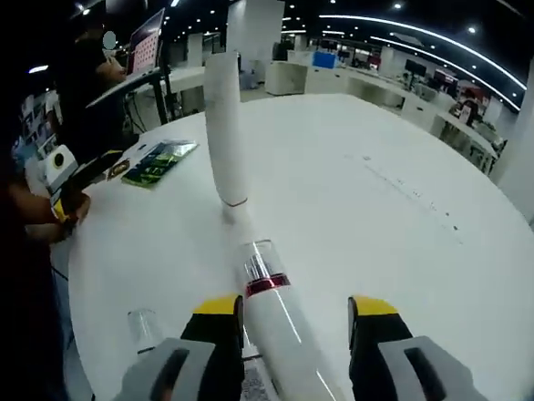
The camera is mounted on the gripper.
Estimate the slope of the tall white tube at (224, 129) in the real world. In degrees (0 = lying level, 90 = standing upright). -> 84°.
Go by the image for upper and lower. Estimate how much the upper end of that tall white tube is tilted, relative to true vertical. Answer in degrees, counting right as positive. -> 0
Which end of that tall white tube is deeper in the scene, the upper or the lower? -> Lower.
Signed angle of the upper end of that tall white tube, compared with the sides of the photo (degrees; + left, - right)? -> 5
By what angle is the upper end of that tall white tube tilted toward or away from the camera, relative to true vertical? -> Away by 6°.
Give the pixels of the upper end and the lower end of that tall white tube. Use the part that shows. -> (220, 53) and (234, 205)
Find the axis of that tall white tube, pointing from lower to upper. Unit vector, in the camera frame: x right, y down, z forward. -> (-0.03, -0.77, -0.63)
